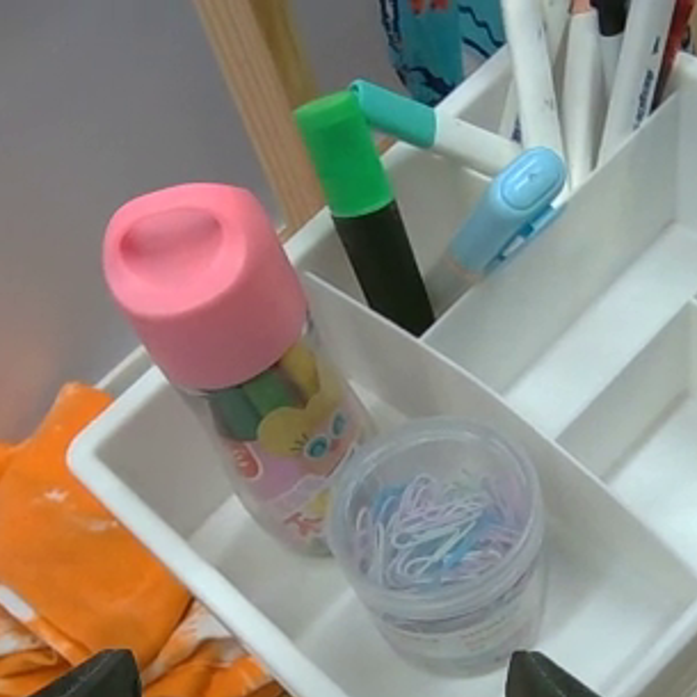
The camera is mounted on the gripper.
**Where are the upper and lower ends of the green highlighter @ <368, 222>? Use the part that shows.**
<319, 98> and <413, 337>

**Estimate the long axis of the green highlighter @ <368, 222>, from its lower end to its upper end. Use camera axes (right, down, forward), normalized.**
x=-0.38, y=-0.86, z=-0.33

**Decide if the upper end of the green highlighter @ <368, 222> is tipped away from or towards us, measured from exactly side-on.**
Towards

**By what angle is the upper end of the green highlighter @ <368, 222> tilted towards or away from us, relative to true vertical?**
Away by 28 degrees

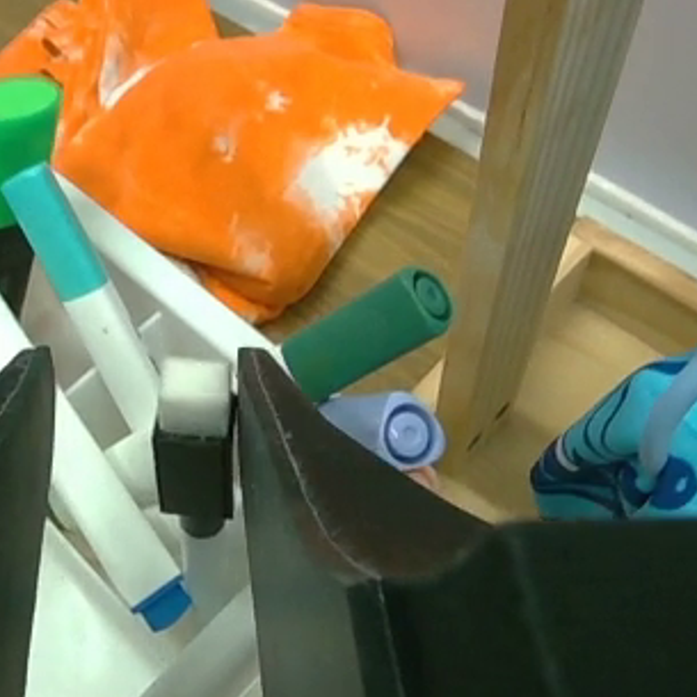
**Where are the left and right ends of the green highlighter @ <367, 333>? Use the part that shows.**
<291, 376> and <446, 290>

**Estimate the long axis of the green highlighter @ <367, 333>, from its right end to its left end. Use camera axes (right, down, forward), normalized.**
x=-0.75, y=0.42, z=0.52

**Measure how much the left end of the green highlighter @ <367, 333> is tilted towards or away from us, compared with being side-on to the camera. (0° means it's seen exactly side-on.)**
Away by 30 degrees

